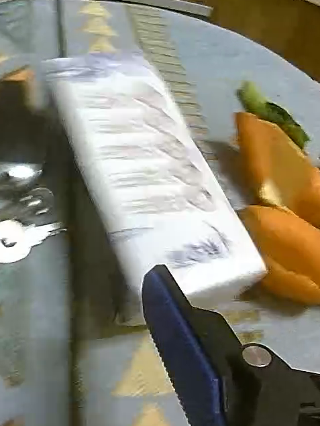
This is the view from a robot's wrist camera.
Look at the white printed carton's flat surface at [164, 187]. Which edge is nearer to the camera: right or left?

left

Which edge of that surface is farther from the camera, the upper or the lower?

upper

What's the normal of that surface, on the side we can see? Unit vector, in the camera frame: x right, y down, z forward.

(0.29, -0.54, -0.79)

